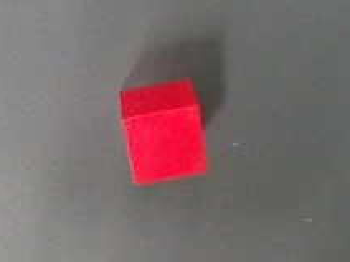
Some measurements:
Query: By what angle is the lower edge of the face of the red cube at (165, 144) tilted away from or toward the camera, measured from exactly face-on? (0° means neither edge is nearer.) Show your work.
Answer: Normal (right, down, forward): x=0.03, y=0.39, z=-0.92
Result: 24 degrees away from the camera.
